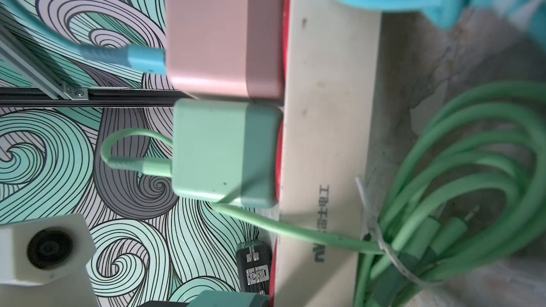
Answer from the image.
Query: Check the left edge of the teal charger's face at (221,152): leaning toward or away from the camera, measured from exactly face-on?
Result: Away from the camera
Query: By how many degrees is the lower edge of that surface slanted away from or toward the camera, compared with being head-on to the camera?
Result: 5 degrees toward the camera
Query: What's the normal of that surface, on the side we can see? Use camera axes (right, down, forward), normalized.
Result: x=-0.30, y=-0.09, z=-0.95
